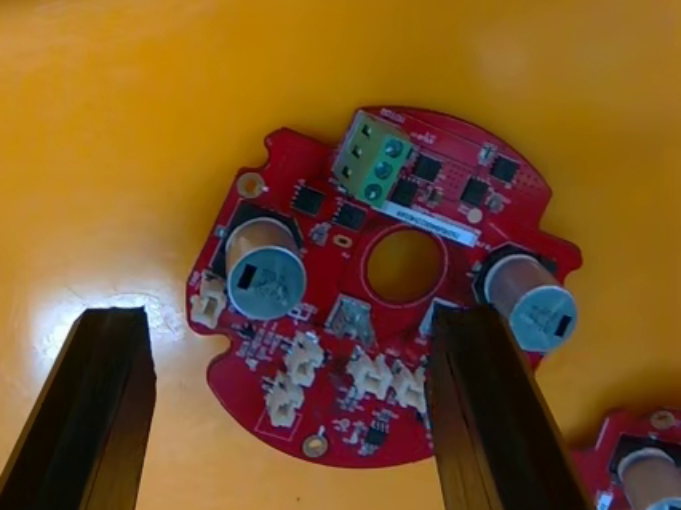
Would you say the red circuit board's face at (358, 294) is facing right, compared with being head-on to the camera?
Yes

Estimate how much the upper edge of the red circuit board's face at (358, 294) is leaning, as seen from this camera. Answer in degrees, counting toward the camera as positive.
30

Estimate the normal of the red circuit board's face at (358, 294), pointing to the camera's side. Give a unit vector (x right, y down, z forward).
(0.20, 0.44, -0.88)

